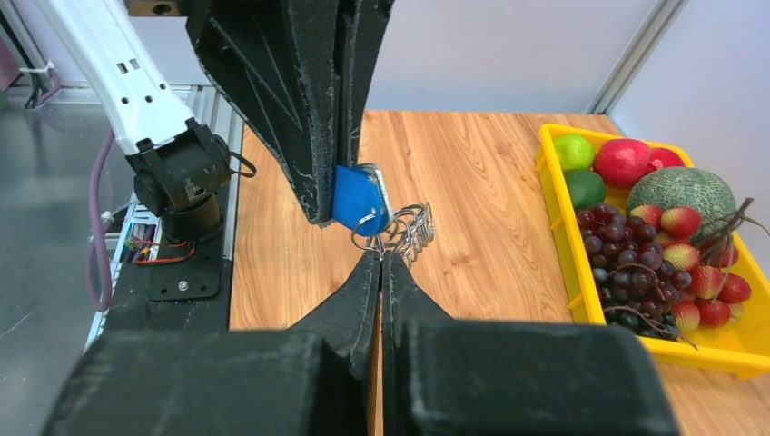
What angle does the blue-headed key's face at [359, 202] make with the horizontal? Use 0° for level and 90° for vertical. 74°.
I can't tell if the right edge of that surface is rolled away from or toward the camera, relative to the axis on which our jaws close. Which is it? Toward the camera.
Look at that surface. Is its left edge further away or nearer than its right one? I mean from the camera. Further away.
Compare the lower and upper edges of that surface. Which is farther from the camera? The lower edge.
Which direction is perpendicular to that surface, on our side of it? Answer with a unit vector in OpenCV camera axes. [-0.72, 0.19, -0.67]
